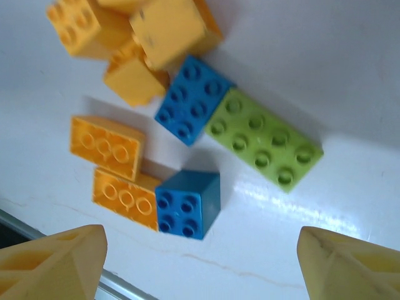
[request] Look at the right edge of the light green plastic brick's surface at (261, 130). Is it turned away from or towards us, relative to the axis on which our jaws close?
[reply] towards
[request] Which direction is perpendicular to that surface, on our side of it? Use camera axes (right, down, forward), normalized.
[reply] [-0.36, 0.20, -0.91]
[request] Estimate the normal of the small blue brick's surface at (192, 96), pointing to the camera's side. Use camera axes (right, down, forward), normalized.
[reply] [-0.34, 0.22, -0.91]
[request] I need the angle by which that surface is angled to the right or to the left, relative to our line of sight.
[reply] left by 21 deg
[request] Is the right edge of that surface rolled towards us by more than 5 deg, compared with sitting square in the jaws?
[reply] yes
